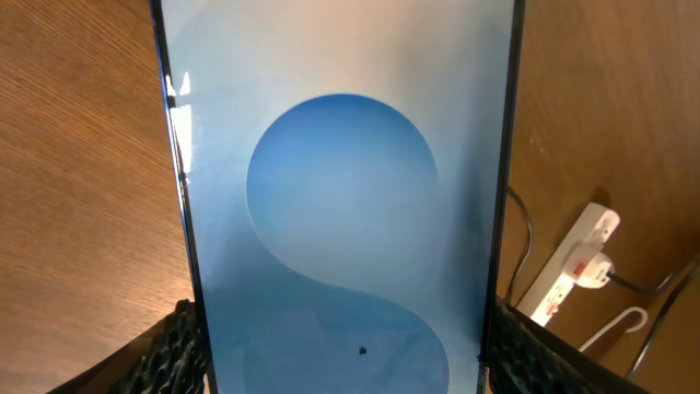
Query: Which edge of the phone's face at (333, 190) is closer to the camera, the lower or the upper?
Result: upper
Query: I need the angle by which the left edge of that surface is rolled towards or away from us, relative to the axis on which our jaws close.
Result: towards by 2°
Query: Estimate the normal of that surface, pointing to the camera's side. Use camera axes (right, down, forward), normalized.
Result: x=0.03, y=0.26, z=-0.96
